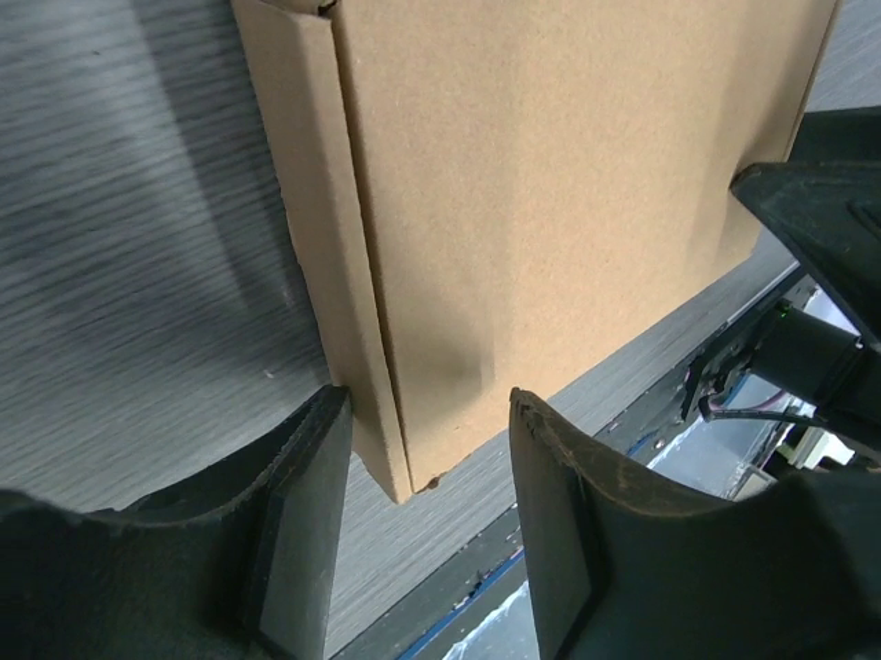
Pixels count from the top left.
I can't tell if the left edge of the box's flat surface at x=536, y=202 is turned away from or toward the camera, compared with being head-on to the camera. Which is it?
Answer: Toward the camera.
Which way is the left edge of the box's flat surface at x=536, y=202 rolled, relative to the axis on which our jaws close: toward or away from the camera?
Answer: Toward the camera.
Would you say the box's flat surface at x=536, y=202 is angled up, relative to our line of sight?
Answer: No.
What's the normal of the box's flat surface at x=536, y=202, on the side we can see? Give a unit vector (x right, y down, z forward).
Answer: (0.62, 0.47, -0.62)
